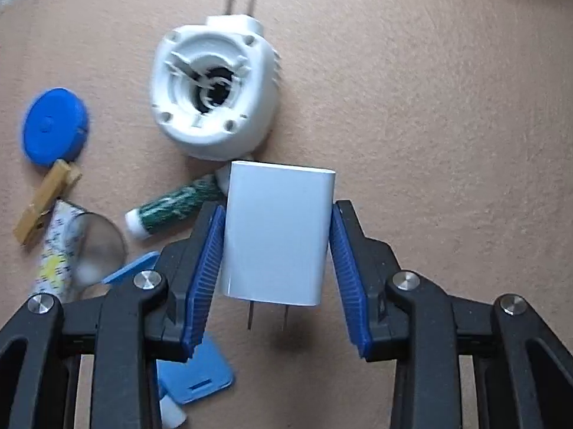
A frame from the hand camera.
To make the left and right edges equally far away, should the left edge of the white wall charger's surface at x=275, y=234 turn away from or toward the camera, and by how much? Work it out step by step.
Normal (right, down, forward): x=-0.07, y=0.04, z=-1.00
Result: Turn it 6 deg toward the camera.

